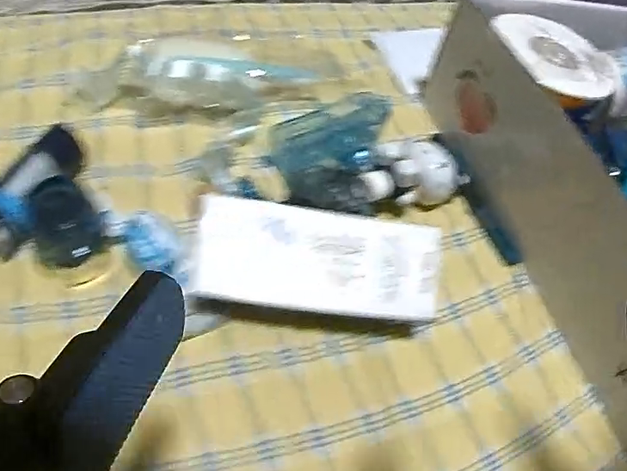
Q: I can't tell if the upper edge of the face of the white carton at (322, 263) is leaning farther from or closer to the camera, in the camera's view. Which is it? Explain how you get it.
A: Normal (right, down, forward): (0.16, -0.20, -0.97)
Result: farther
